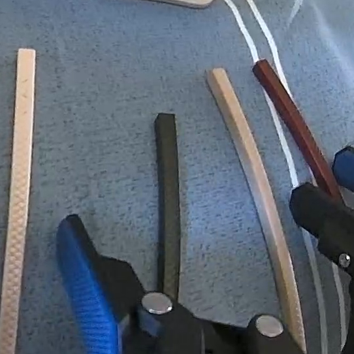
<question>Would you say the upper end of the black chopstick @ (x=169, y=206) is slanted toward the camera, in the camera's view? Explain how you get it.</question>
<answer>Ends: upper (x=164, y=113); lower (x=167, y=299)
Axis, lower to upper (right, down, forward): x=-0.06, y=-0.94, z=0.32
Result: no</answer>
